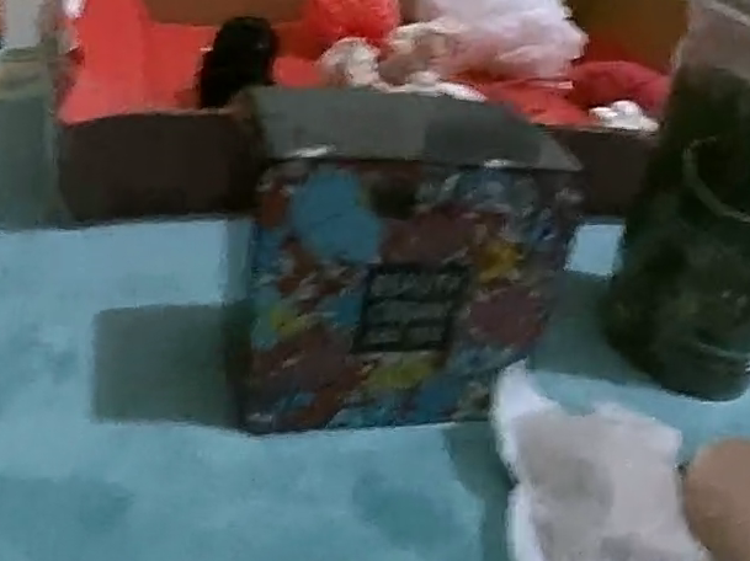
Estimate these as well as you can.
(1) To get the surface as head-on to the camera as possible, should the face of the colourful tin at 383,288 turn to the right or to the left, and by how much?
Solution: Turn it left by 20°
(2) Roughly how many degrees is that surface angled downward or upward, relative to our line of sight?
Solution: Down by 35°
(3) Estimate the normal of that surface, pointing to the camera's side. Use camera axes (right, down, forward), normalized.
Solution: (0.27, 0.54, -0.80)
